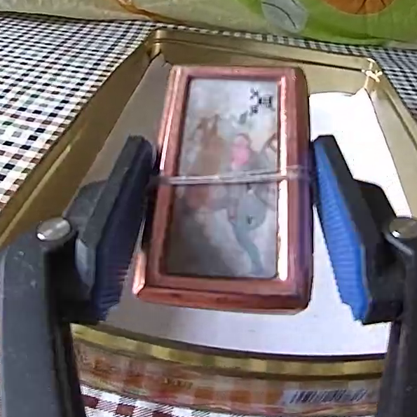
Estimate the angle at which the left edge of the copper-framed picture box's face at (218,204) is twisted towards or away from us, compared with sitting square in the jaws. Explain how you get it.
Normal (right, down, forward): (-0.06, -0.34, -0.94)
Line between the fingertips: (1.00, 0.01, -0.03)
Result: Away from us by 2°
